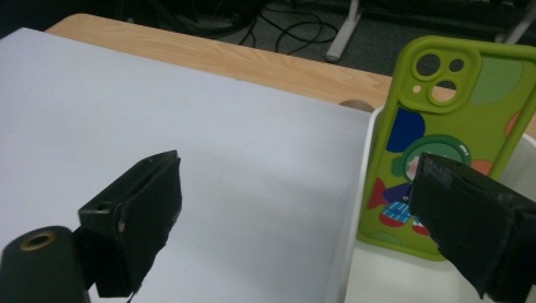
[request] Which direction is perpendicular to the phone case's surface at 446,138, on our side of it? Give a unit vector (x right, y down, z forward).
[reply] x=-0.25, y=0.41, z=-0.88
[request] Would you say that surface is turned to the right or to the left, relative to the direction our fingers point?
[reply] left
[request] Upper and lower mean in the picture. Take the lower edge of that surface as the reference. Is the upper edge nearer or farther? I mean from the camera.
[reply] nearer
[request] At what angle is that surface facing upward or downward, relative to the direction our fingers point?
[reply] 7 deg down
